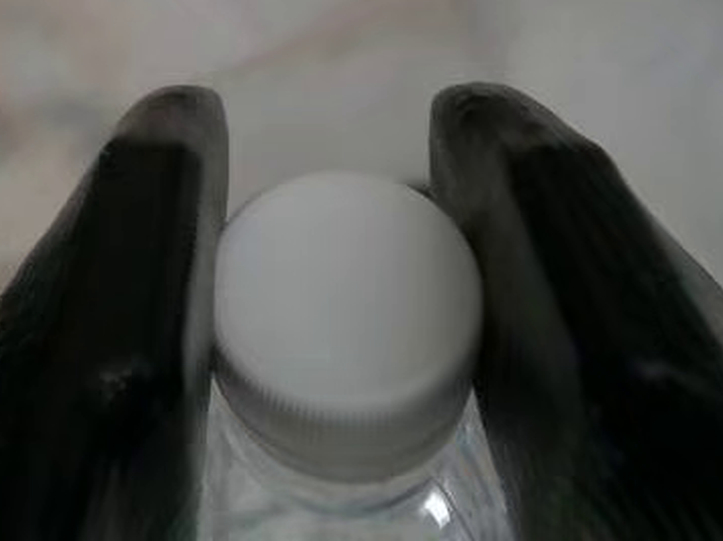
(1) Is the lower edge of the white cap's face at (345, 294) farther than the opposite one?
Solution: No.
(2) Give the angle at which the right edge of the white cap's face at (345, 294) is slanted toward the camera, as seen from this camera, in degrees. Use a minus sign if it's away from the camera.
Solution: 0
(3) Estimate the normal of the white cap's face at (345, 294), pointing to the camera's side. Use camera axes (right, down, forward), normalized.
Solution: [0.01, -0.56, -0.83]
